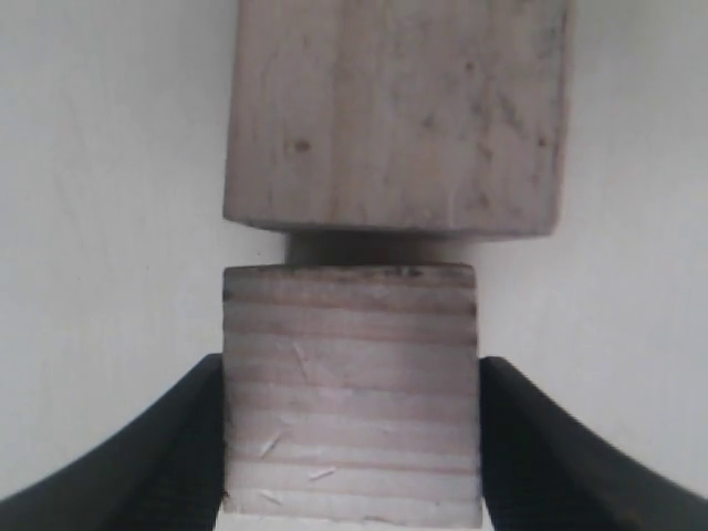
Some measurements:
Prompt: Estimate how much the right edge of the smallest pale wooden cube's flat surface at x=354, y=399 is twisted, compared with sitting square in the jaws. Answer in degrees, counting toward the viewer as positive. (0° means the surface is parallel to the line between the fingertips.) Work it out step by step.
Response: Normal (right, down, forward): (-0.06, 0.04, -1.00)
Line between the fingertips: (1.00, 0.02, 0.02)
Result: 5

